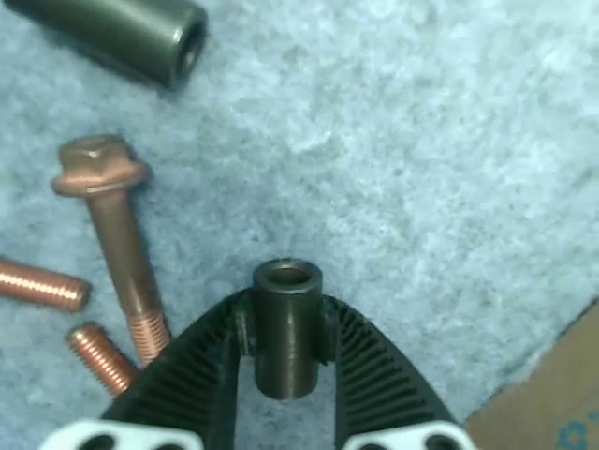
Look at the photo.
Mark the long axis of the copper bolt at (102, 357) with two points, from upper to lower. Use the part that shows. (75, 328) and (129, 386)
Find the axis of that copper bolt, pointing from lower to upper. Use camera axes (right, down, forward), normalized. [-0.52, -0.81, -0.28]
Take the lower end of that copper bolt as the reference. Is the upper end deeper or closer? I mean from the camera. Closer.
